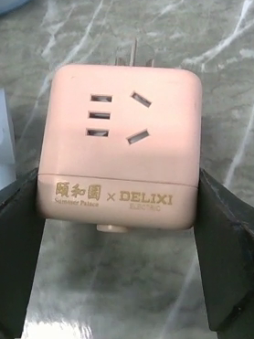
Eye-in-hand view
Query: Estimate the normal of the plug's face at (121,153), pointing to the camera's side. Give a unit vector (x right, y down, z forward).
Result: (-0.05, -0.14, -0.99)
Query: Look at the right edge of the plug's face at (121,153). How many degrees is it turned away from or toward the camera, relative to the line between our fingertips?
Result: toward by 2°
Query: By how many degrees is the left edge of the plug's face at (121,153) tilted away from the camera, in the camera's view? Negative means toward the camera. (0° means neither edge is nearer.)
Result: 4
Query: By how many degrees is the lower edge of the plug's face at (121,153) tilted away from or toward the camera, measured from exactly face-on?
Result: toward by 10°
